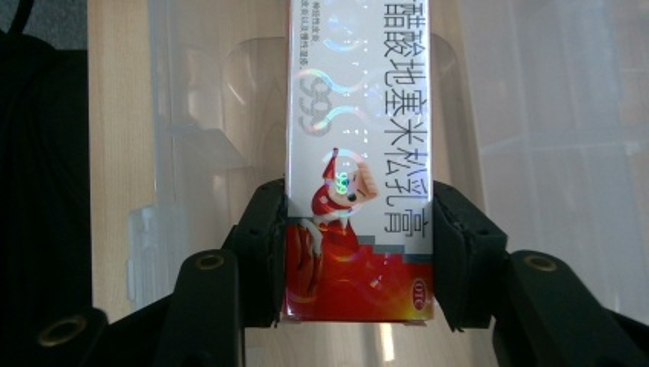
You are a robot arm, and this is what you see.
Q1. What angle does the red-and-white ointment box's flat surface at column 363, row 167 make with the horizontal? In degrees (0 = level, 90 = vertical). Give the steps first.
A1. Normal (right, down, forward): x=-0.04, y=-0.09, z=-1.00
Up: x=0.09, y=-0.11, z=-0.99
Result: 7°

